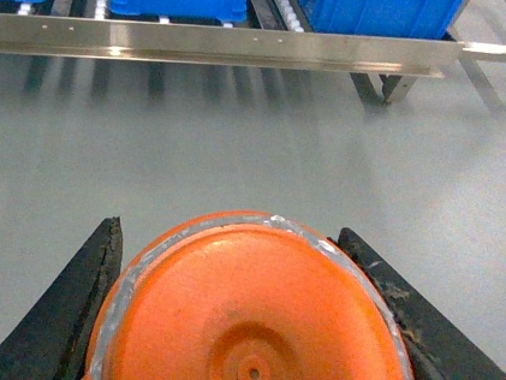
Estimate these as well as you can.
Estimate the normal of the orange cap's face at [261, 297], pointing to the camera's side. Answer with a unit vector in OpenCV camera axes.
x=0.11, y=-0.43, z=-0.89
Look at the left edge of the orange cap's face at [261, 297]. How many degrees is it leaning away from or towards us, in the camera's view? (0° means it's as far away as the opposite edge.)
towards by 7°
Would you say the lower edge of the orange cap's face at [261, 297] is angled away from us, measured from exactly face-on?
no
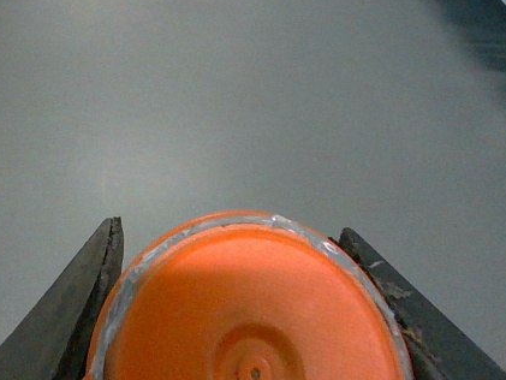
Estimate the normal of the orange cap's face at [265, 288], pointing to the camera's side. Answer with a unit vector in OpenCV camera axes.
x=0.19, y=-0.37, z=-0.91
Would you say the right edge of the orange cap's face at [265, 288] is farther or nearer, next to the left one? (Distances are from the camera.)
farther
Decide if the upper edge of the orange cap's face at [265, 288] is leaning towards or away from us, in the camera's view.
away
